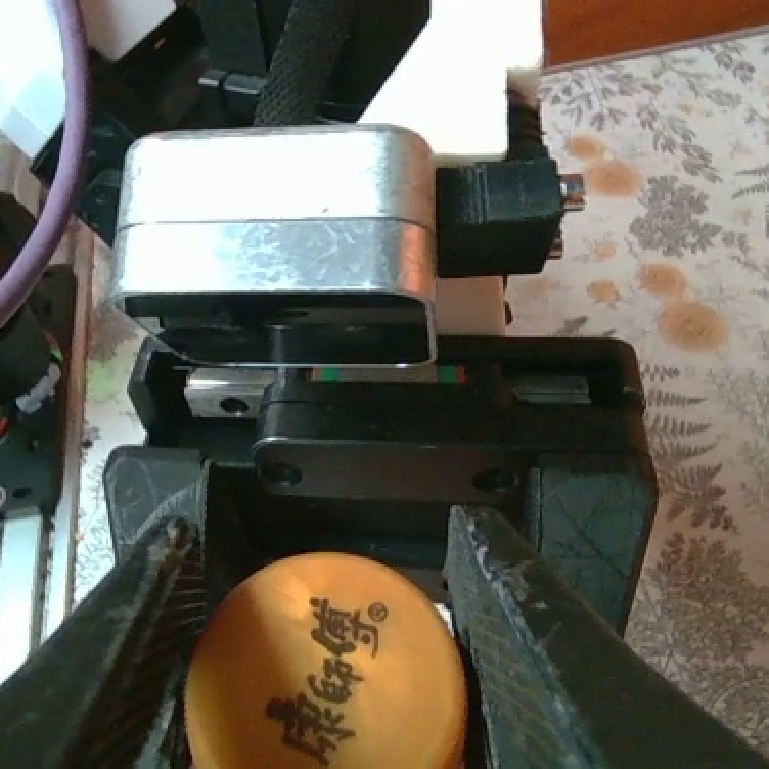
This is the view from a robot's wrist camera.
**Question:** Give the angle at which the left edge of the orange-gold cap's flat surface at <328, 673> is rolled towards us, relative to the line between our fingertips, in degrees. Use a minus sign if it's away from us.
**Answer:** -7

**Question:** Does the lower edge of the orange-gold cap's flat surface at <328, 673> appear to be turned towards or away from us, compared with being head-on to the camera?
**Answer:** towards

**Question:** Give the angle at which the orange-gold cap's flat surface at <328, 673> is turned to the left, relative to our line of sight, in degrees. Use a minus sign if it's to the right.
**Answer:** 7

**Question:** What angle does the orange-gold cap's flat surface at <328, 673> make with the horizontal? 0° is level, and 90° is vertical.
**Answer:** 8°

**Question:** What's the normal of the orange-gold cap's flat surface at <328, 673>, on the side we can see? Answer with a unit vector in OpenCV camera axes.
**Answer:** x=-0.06, y=-0.47, z=-0.88

